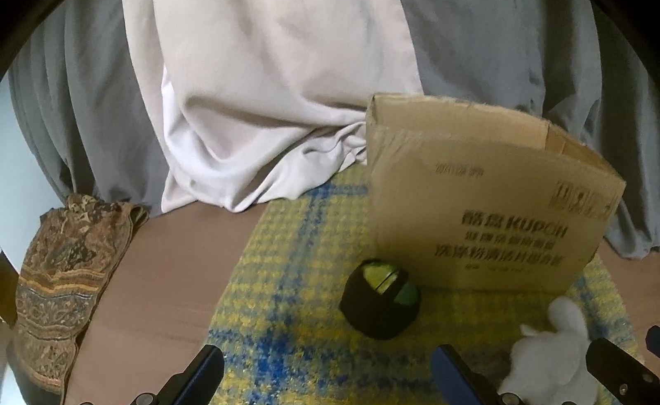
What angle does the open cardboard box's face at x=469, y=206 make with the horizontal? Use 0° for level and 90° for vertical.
89 deg
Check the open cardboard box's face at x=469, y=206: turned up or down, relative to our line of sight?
down
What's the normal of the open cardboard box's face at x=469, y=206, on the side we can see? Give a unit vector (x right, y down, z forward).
x=-0.18, y=0.56, z=-0.81
